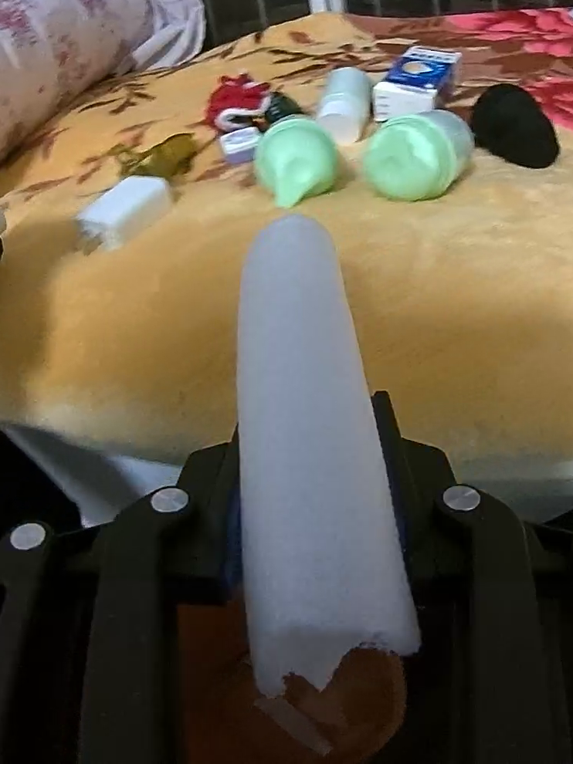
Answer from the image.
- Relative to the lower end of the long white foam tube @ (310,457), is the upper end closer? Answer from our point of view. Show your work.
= Ends: upper (285,215); lower (339,693)
Axis, lower to upper (right, down, forward): [-0.05, -0.72, 0.69]
Result: No.
